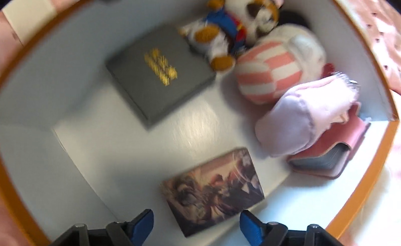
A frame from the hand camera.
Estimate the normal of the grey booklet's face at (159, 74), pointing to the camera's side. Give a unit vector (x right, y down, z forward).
x=0.11, y=-0.13, z=-0.99
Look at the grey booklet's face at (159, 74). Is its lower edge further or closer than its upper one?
closer
